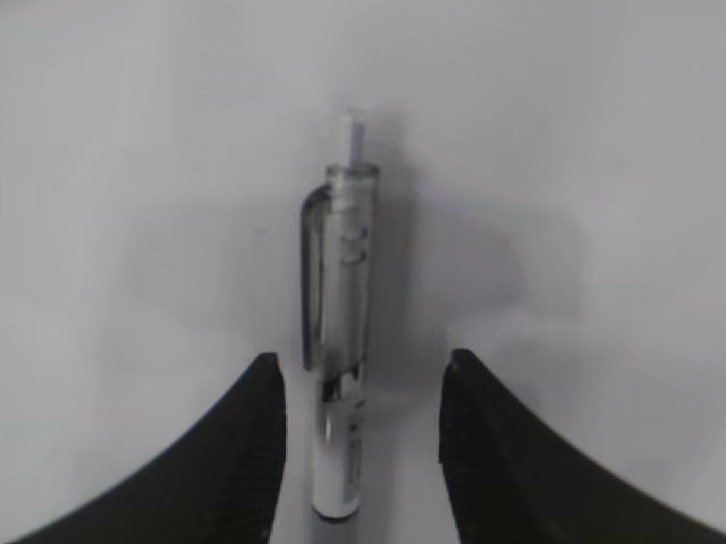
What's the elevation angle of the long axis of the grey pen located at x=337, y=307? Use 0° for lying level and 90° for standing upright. 2 deg
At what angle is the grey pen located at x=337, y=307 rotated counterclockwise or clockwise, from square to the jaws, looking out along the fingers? 3 deg clockwise
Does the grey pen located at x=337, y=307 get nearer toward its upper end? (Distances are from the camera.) Yes
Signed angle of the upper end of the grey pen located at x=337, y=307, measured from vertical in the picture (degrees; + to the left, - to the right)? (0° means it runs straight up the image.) -2
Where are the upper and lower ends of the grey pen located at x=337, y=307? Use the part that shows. x=344, y=111 and x=329, y=520
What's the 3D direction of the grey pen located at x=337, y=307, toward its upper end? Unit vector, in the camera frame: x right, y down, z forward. [0.05, -0.93, -0.37]
